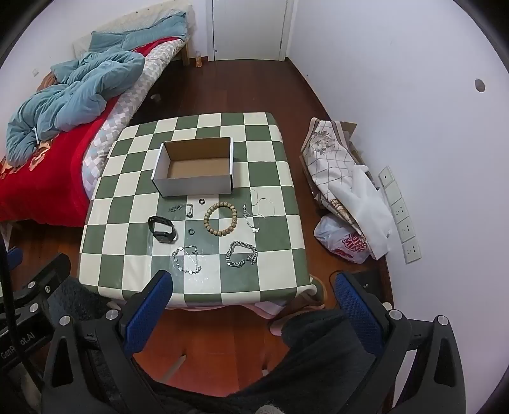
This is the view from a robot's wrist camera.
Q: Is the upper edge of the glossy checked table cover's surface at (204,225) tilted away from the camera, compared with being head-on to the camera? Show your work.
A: Normal (right, down, forward): x=0.07, y=-0.47, z=-0.88
Result: Yes
